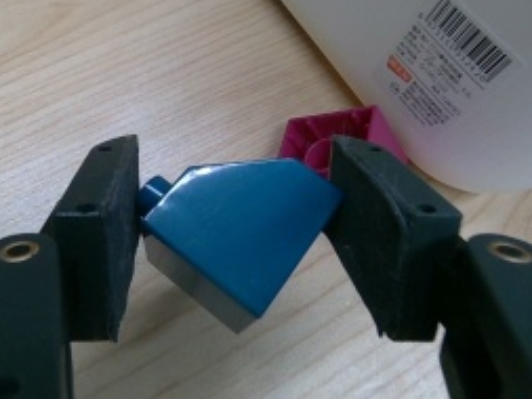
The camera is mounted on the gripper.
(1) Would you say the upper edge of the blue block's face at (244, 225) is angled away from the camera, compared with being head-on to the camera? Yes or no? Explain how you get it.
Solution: Normal (right, down, forward): x=0.20, y=-0.43, z=-0.88
Result: Yes.
